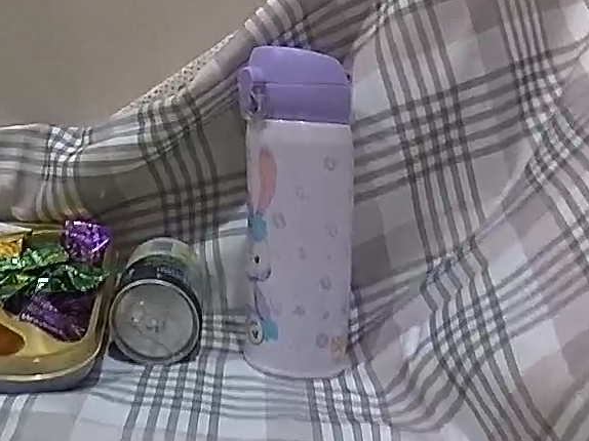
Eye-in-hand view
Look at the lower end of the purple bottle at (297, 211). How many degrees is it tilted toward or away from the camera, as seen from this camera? Away from the camera by 8 degrees.
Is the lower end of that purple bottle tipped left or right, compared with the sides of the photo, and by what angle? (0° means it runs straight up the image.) Right by 2 degrees.
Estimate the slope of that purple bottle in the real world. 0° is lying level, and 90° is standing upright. 82 degrees.
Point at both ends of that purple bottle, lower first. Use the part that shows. (297, 378) and (285, 47)
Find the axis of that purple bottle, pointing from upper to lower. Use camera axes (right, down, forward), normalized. x=0.00, y=0.99, z=0.14
